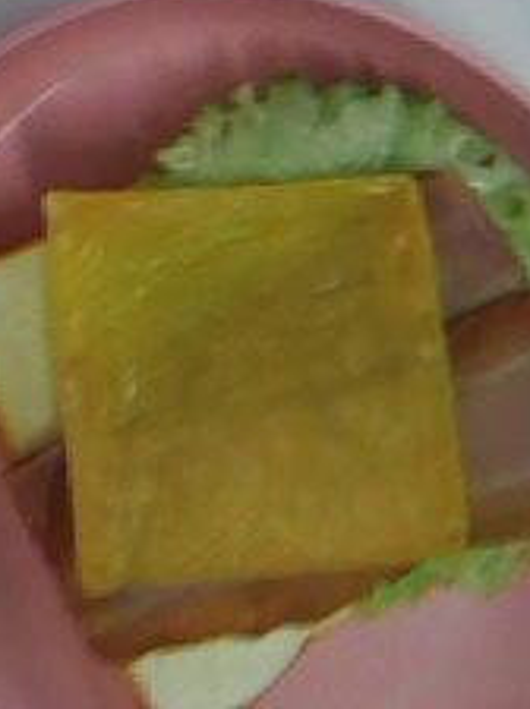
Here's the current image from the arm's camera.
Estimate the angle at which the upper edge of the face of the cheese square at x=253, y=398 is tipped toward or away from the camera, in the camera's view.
away by 2 degrees
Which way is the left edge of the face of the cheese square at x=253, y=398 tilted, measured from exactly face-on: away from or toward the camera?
toward
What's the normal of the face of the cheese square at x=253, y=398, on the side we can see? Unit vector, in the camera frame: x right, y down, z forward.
(0.34, -0.06, -0.94)
